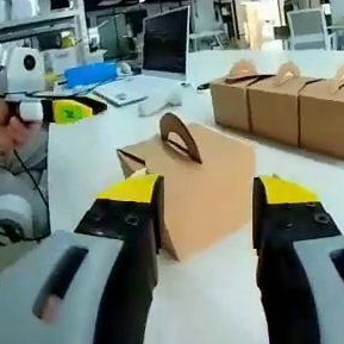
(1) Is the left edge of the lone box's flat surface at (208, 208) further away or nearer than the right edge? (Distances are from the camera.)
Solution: nearer
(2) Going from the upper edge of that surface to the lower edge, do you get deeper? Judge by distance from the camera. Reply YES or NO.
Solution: YES
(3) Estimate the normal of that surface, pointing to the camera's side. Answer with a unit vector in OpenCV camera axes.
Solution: [0.47, 0.38, -0.79]
